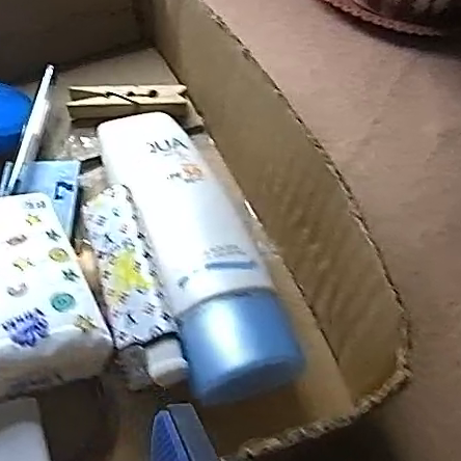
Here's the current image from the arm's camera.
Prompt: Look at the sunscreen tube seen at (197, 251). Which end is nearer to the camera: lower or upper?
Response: lower

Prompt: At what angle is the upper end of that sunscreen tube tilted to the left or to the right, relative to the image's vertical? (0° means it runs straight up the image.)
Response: 24 degrees left

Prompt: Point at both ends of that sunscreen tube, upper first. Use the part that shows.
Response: (132, 109) and (257, 396)

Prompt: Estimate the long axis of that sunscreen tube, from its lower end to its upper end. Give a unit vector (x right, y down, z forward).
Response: [-0.36, -0.72, 0.59]

